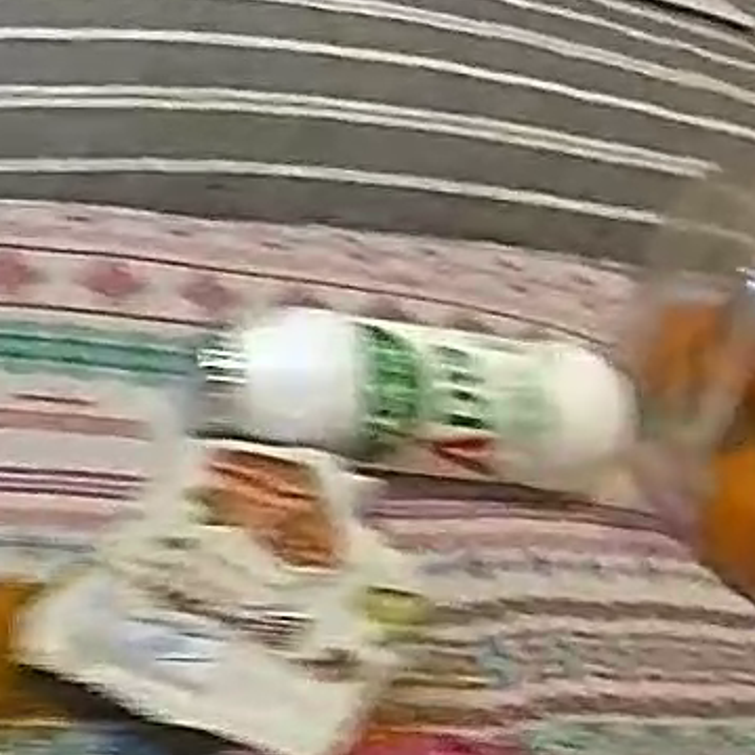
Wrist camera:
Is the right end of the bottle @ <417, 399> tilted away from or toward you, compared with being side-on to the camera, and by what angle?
Away by 23 degrees.
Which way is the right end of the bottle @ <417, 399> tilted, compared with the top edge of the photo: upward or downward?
Down.
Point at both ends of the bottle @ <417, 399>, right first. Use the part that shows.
<633, 440> and <197, 366>
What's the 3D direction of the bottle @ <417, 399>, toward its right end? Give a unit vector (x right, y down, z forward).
x=0.93, y=0.13, z=0.35
